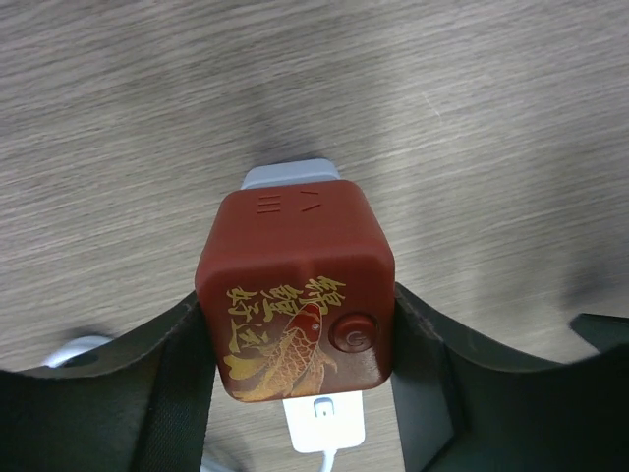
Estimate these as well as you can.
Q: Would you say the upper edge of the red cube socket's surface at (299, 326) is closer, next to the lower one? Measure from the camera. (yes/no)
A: Yes.
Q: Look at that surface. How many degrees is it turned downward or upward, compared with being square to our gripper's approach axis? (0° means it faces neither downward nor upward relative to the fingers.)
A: Up by 26 degrees.
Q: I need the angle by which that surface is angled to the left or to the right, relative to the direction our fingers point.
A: Right by 4 degrees.
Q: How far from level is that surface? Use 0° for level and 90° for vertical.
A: 3 degrees.
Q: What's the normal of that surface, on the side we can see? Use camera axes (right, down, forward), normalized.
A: (0.07, 0.41, -0.91)
